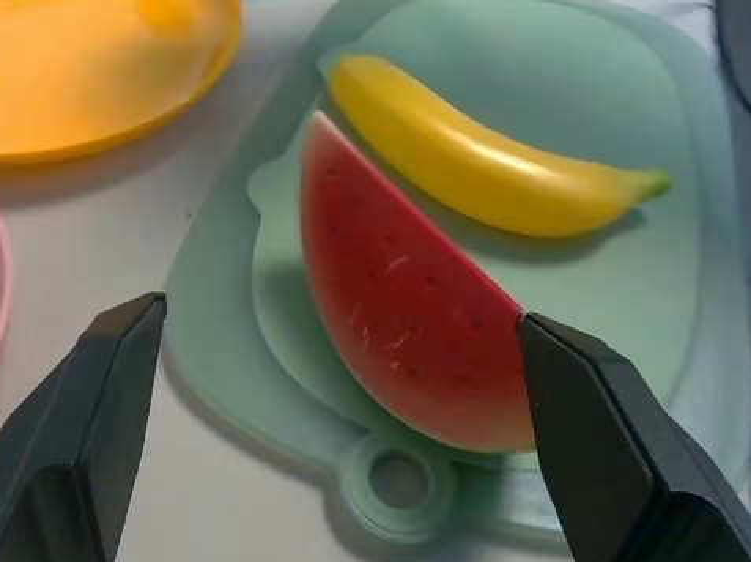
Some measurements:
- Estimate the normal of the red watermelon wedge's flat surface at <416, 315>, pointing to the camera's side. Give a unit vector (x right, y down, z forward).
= (-0.71, 0.08, -0.70)
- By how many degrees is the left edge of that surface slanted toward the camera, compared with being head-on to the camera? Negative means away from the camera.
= -42
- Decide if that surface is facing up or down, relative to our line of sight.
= down
